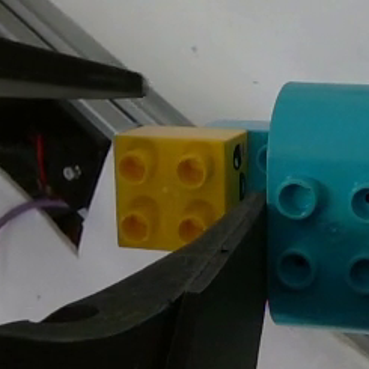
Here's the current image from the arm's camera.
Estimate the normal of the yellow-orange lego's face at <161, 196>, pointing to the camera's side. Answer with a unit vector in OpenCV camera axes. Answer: (-0.37, 0.17, -0.91)
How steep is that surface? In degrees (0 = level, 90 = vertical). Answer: 23 degrees
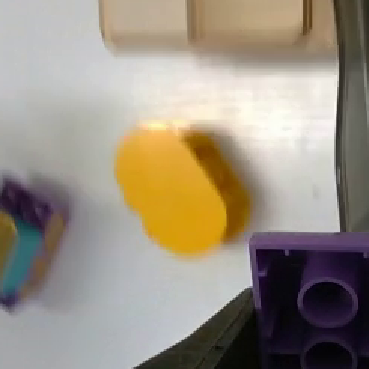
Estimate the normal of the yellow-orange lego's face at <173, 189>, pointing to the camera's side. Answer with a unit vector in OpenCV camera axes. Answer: (-0.45, 0.12, -0.89)
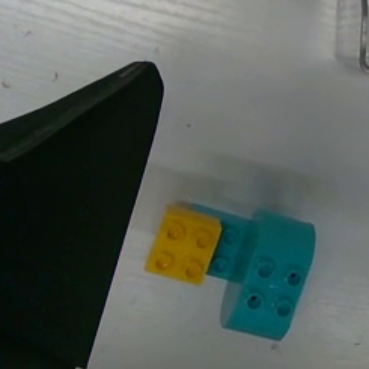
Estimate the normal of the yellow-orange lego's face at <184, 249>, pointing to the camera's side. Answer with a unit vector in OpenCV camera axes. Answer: (-0.04, 0.17, -0.99)
